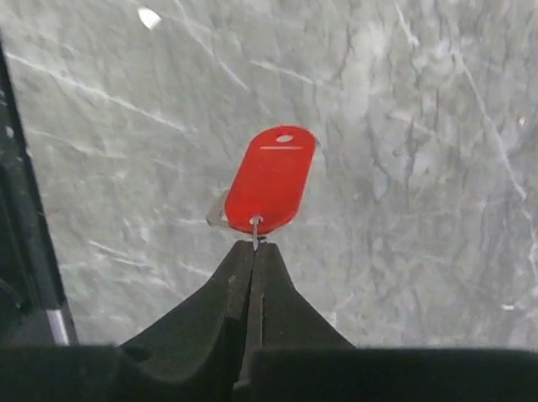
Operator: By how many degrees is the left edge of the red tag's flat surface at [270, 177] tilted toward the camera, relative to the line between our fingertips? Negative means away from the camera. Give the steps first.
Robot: Normal (right, down, forward): (0.07, -0.59, -0.80)
Line between the fingertips: (1.00, 0.00, -0.02)
Result: 5
